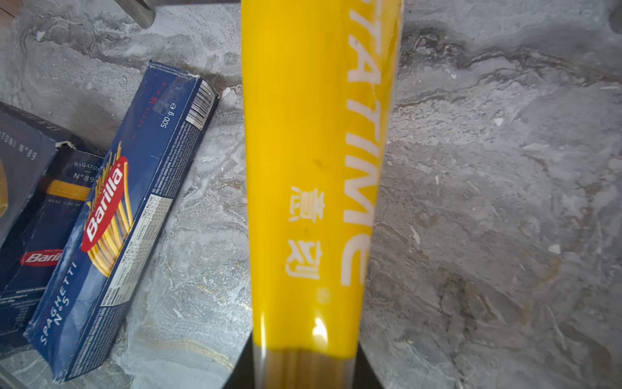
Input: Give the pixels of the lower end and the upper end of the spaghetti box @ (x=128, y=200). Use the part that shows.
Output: (x=47, y=382) and (x=187, y=68)
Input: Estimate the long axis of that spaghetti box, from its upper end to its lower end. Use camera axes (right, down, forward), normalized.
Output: x=-0.37, y=0.92, z=-0.09
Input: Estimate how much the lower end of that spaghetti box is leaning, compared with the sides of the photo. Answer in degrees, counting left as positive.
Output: 24
